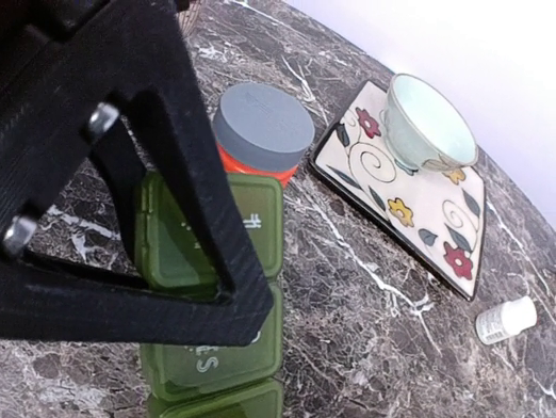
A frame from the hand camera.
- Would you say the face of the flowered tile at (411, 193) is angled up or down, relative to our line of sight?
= up
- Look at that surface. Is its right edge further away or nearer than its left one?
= further away
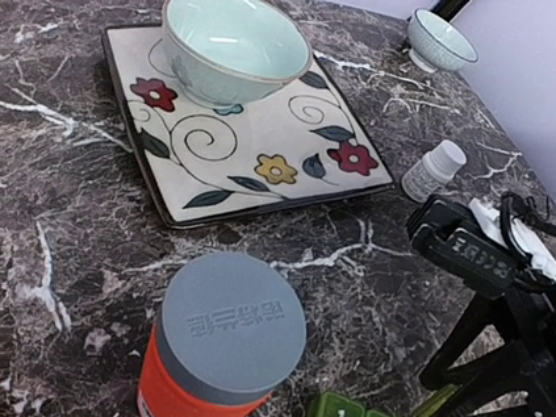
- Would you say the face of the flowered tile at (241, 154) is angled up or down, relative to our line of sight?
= up
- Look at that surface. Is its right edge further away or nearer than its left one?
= further away
